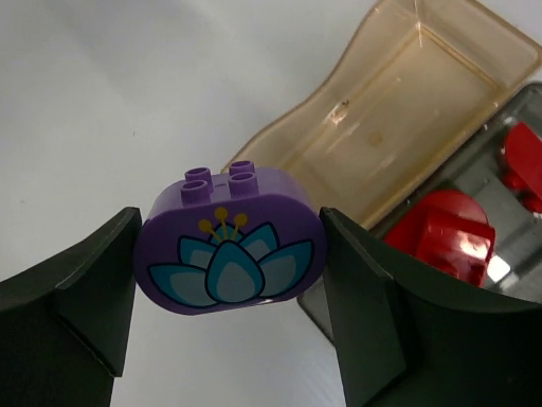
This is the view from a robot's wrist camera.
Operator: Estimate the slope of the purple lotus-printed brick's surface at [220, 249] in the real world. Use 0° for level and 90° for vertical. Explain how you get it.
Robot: Normal (right, down, forward): (0.10, 0.29, -0.95)
Up: (-0.35, 0.02, -0.94)
Result: 31 deg.
